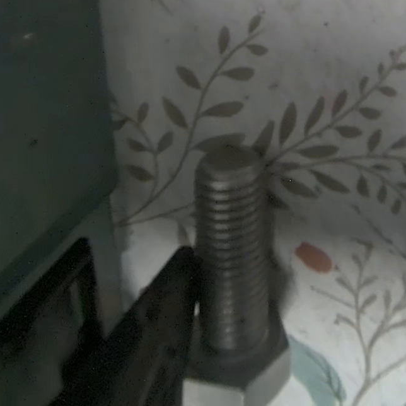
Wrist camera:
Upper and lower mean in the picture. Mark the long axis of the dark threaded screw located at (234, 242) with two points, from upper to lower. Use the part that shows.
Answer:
(233, 148) and (235, 353)
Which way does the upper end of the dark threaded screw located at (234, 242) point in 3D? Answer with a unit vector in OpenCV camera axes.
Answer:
[-0.06, -0.91, -0.42]
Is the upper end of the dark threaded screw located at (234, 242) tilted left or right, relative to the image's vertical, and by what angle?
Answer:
left by 1°
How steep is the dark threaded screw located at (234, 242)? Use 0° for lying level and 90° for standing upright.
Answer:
9°
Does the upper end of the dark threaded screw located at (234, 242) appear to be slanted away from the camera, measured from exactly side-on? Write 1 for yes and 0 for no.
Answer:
0
